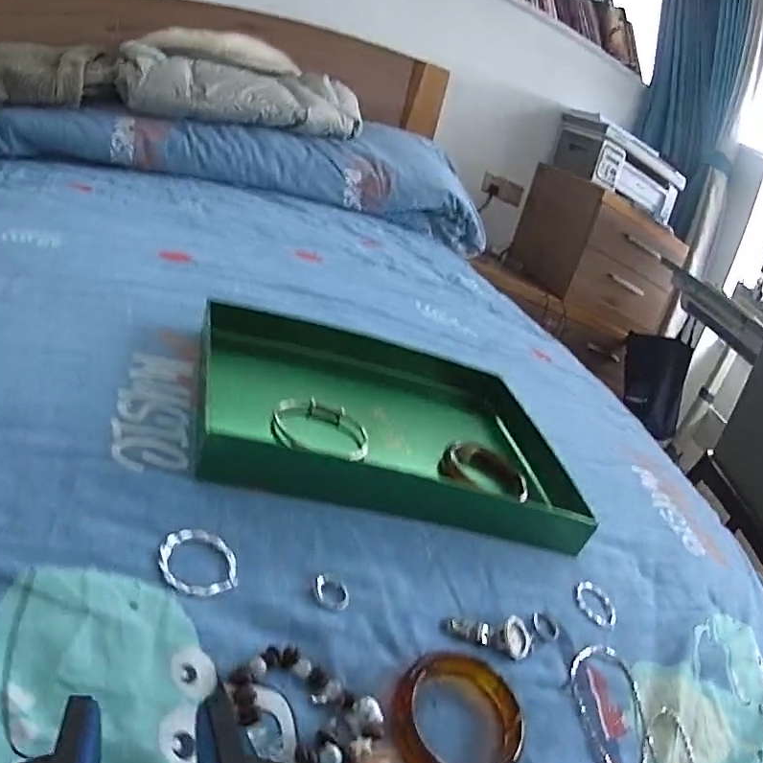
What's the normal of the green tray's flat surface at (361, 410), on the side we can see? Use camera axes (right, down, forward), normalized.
[0.35, -0.85, -0.39]

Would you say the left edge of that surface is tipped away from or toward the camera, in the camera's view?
toward

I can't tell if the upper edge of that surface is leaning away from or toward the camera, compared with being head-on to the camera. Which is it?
away

